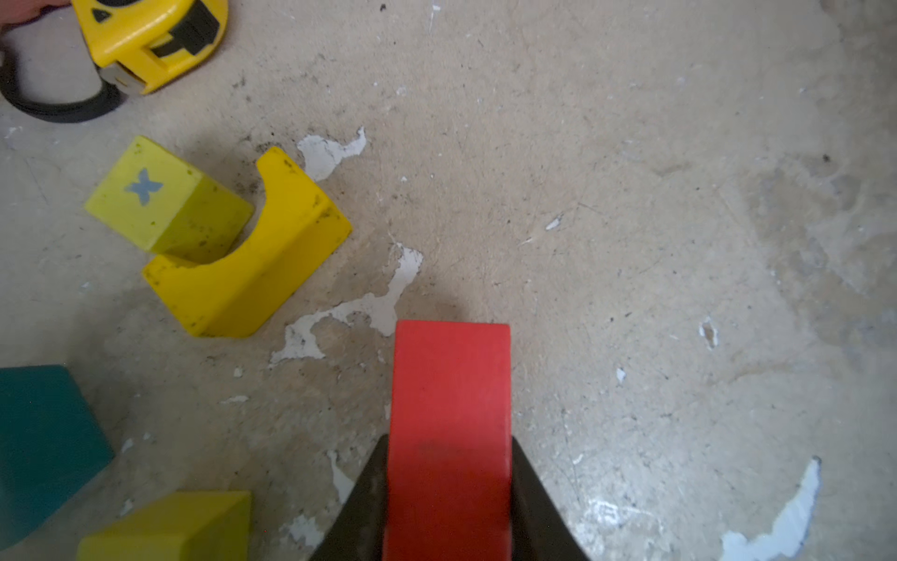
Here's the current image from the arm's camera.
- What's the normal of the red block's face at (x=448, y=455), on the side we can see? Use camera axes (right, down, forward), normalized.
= x=0.01, y=-0.16, z=-0.99
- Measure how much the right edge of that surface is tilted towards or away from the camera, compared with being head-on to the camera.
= away by 1°
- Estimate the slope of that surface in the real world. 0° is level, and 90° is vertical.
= 2°
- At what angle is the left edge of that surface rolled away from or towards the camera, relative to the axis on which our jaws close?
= 0°
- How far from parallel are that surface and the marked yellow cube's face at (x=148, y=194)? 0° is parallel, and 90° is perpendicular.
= 1°
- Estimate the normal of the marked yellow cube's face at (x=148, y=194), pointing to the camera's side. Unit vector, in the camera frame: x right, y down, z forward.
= x=-0.01, y=-0.17, z=-0.99
